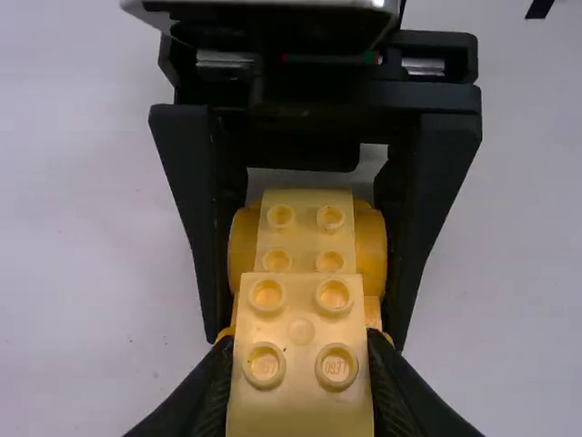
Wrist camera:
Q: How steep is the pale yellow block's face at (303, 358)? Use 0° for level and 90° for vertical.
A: 2 deg.
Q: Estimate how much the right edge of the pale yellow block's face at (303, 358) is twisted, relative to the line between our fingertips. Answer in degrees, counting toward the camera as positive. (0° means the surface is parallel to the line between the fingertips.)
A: 1
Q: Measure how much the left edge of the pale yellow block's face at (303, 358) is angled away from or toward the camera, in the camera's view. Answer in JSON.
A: {"direction": "away", "degrees": 1}
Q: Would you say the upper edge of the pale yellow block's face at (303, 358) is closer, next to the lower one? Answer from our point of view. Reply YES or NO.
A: NO
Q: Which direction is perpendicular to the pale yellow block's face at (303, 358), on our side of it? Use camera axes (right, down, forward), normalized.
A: [-0.05, -0.51, -0.86]
